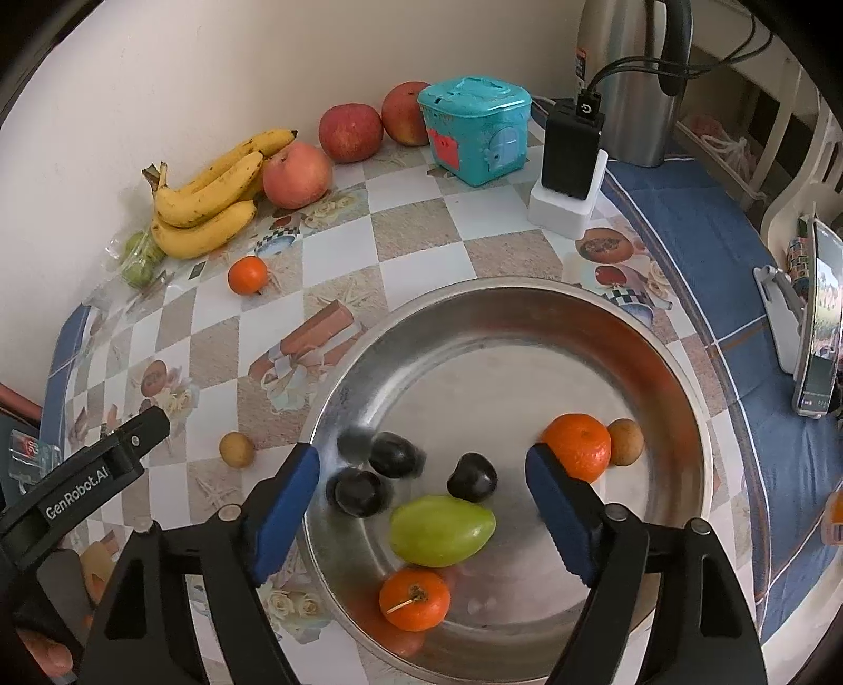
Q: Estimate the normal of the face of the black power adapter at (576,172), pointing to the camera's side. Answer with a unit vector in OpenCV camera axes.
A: [-0.45, 0.85, -0.29]
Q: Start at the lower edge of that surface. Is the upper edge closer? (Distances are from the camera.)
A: yes
